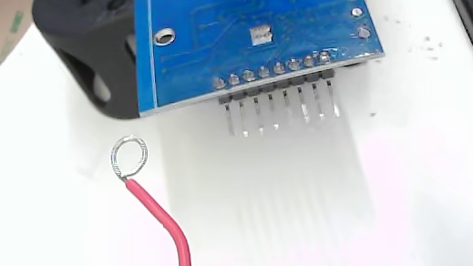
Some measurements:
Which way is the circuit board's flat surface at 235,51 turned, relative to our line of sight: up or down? up
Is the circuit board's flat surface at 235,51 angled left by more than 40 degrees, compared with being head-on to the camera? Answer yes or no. no
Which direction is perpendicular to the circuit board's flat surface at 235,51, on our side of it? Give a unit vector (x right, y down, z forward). [-0.22, -0.49, -0.85]
